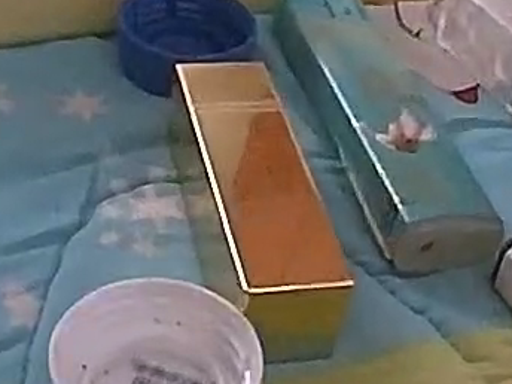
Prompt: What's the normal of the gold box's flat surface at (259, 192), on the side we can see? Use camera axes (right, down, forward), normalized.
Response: x=0.08, y=-0.73, z=-0.68

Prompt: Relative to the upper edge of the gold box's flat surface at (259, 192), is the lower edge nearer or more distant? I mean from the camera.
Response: Nearer

